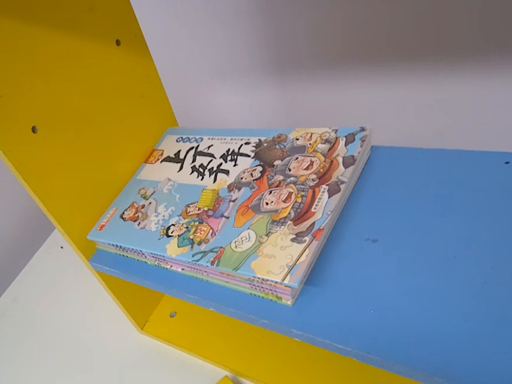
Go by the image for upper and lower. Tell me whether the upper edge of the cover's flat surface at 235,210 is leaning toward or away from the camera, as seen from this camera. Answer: Away
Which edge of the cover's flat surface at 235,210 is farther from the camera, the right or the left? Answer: Left
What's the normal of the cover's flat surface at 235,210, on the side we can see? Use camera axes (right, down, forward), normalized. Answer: [-0.23, -0.75, -0.61]
